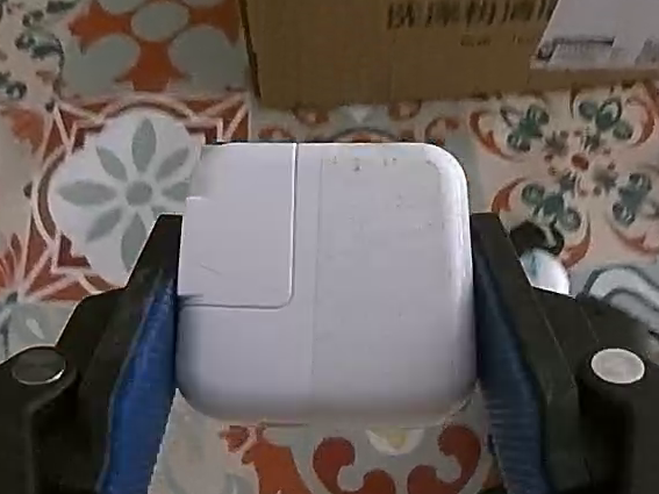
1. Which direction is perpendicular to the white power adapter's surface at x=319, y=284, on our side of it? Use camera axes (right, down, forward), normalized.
(0.00, -0.25, -0.97)
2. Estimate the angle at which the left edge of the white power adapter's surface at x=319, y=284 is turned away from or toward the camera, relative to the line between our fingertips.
Away from the camera by 1 deg.
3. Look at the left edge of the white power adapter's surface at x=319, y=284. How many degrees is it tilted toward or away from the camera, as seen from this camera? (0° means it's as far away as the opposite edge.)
Away from the camera by 1 deg.
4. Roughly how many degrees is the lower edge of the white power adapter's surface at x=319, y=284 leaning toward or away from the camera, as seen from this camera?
Toward the camera by 12 deg.
